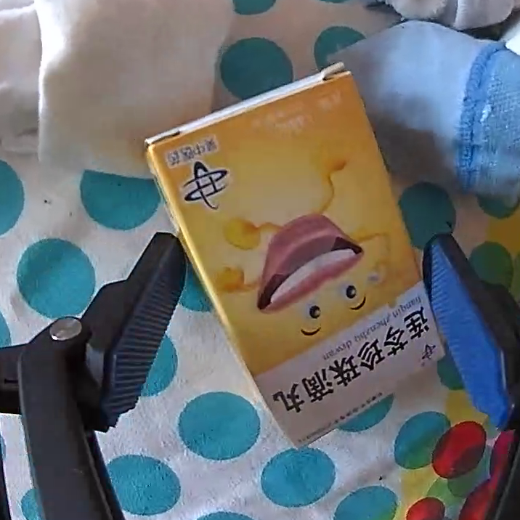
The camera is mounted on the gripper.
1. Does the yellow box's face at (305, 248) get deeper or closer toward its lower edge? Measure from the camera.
Deeper.
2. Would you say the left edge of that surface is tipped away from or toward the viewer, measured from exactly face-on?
Toward.
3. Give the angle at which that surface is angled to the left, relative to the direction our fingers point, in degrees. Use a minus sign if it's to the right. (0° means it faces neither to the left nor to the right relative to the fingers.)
-20
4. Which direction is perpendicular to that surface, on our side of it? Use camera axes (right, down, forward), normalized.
(0.25, 0.20, -0.95)
